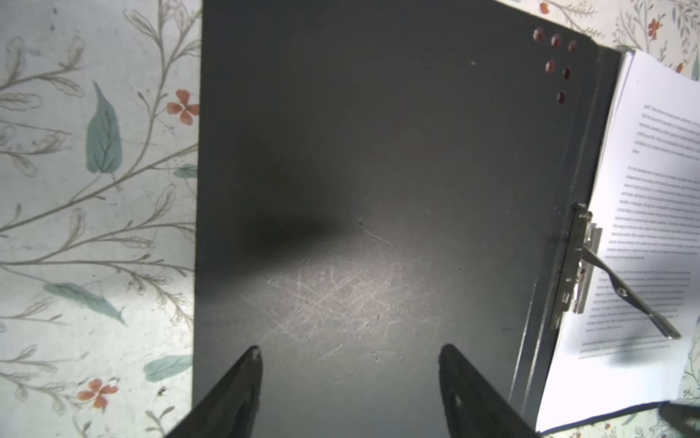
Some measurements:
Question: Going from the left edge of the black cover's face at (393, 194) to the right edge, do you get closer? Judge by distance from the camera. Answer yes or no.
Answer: no

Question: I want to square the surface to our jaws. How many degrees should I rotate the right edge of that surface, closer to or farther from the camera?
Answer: turn it 15° closer to the camera

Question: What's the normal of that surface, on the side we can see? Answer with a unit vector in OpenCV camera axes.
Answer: [0.27, 0.17, -0.95]

